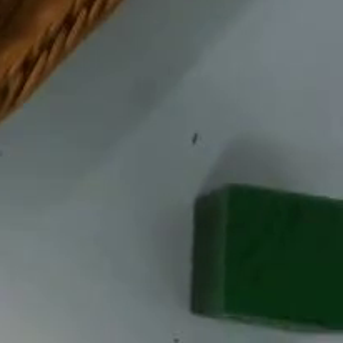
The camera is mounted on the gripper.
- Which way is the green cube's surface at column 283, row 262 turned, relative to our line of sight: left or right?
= Right.
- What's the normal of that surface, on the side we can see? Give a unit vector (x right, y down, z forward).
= x=0.20, y=-0.16, z=-0.97
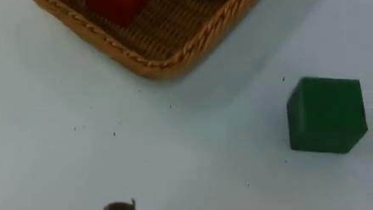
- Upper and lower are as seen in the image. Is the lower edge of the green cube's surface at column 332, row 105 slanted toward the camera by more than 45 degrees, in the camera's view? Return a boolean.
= False
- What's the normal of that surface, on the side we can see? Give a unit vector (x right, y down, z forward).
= x=0.06, y=-0.46, z=-0.89
